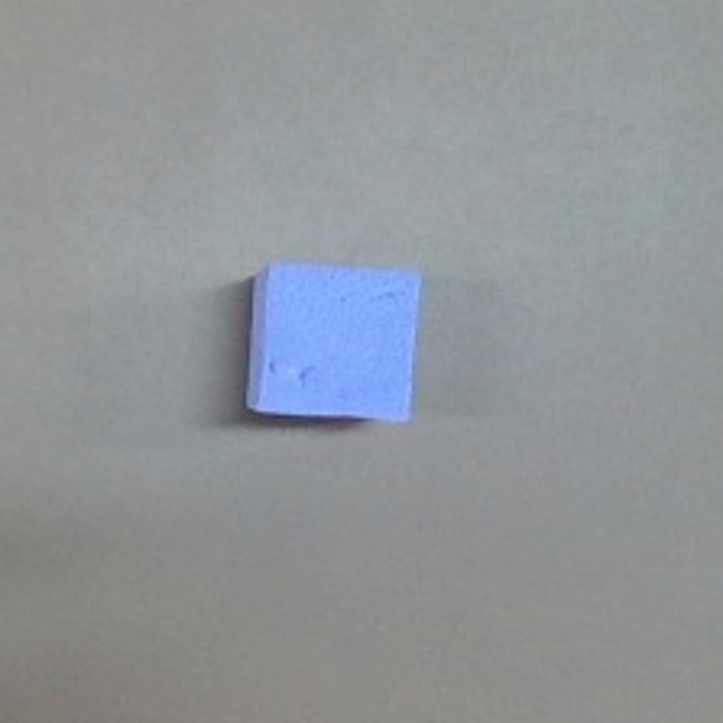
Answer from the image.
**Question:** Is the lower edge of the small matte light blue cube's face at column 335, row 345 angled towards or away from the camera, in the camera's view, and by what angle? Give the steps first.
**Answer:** Normal (right, down, forward): x=0.16, y=-0.02, z=-0.99
Result: 2 deg towards the camera

